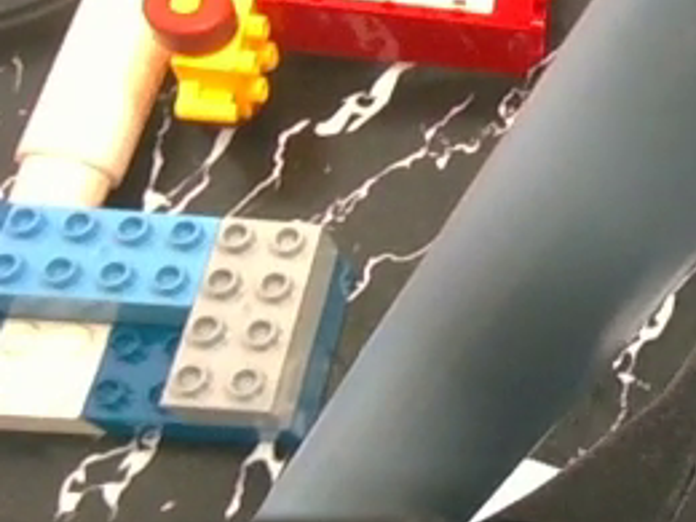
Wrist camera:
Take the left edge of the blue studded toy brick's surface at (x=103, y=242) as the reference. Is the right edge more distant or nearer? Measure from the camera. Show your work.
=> Normal (right, down, forward): (-0.27, -0.39, -0.88)
Result: nearer
